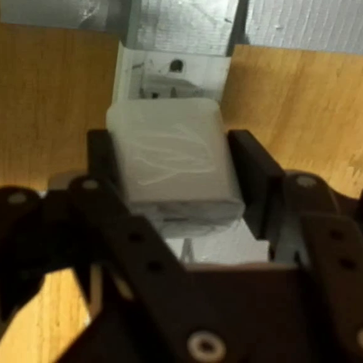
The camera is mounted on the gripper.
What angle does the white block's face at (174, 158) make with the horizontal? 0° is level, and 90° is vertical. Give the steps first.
Normal (right, down, forward): (0.12, -0.52, -0.84)
Up: (0.18, 0.51, -0.84)
Result: 62 deg

